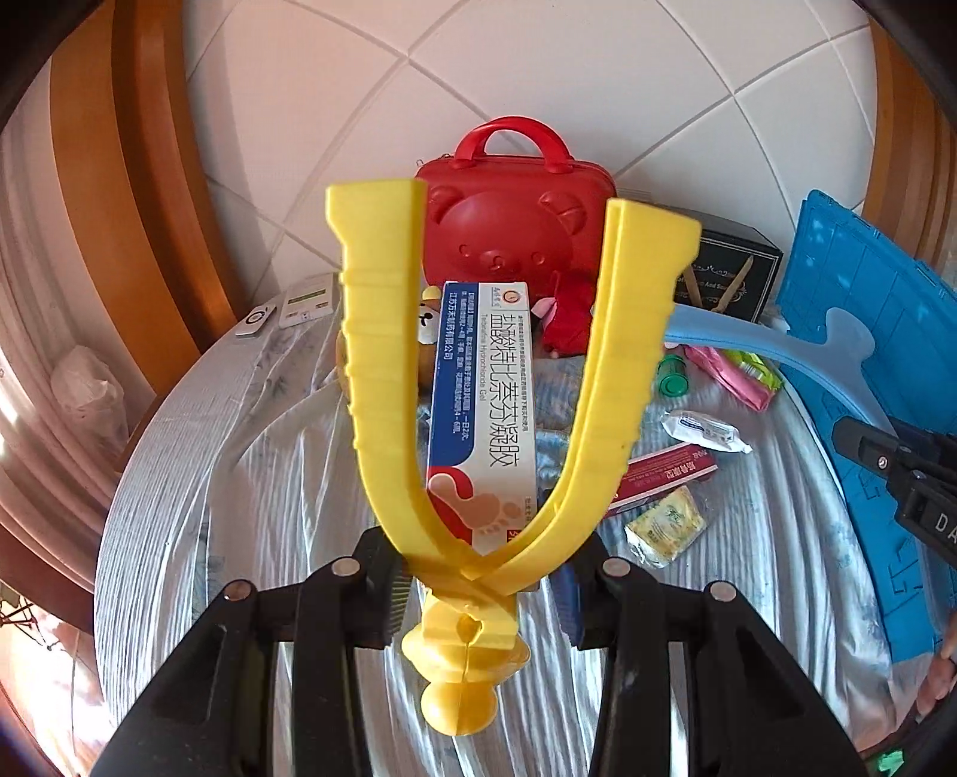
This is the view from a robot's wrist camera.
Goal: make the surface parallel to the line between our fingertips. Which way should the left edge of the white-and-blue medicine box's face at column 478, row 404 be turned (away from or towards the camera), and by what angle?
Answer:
Turn it 4° towards the camera
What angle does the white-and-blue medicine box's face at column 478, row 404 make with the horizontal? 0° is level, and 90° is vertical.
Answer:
16°
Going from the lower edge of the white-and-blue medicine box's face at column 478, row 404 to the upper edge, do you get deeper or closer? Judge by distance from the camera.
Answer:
Deeper
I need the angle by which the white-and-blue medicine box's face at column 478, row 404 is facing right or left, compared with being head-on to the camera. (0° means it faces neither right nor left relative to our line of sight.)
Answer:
3° left
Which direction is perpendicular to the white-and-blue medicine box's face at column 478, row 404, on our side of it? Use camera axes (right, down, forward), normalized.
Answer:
x=-0.05, y=-0.48, z=-0.87
